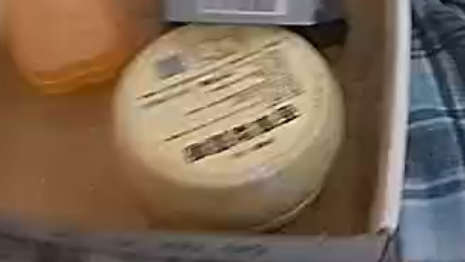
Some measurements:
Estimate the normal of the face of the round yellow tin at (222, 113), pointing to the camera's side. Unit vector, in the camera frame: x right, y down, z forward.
x=-0.09, y=-0.43, z=-0.90

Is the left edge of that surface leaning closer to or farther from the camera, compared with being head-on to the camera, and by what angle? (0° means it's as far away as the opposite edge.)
farther by 6°

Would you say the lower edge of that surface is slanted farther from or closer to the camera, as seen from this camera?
closer

